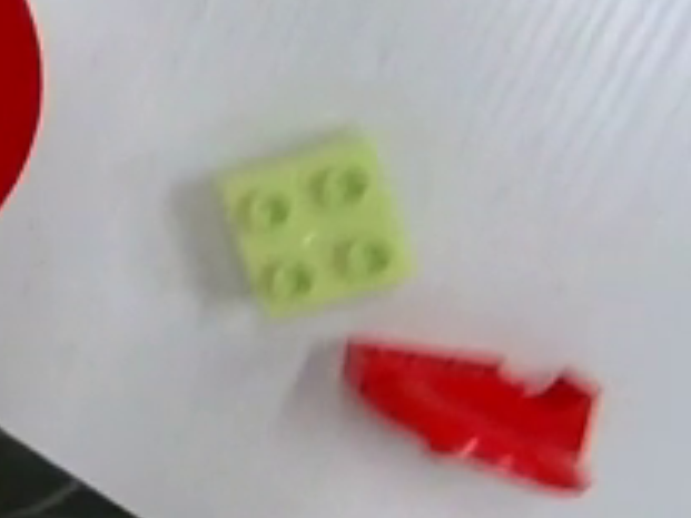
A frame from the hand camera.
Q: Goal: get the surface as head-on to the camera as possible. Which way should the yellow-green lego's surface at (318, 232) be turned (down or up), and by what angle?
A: Turn it up by 10°
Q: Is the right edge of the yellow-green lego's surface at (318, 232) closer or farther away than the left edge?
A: Farther away
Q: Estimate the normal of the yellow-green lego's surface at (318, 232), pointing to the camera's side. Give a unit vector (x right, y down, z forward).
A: [0.18, 0.19, -0.97]
